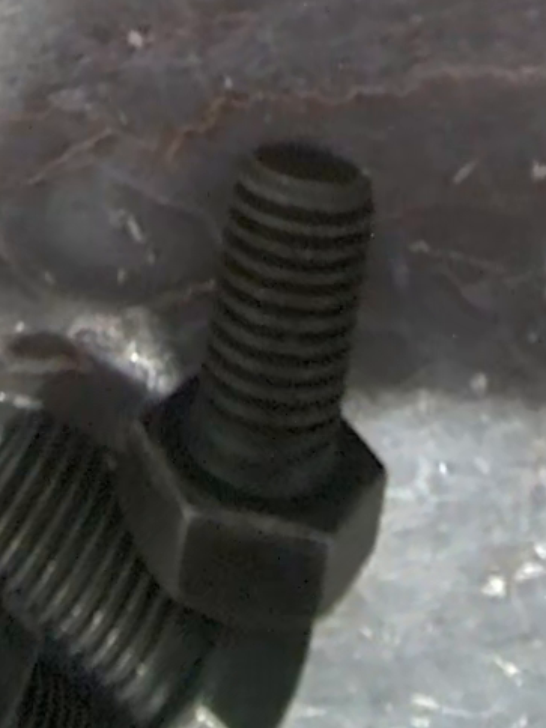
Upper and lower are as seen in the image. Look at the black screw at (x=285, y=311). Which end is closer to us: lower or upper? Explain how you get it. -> Ends: upper (x=316, y=147); lower (x=250, y=497)
Axis, lower to upper (right, down, forward): (0.19, -0.86, -0.48)
Result: The upper end.
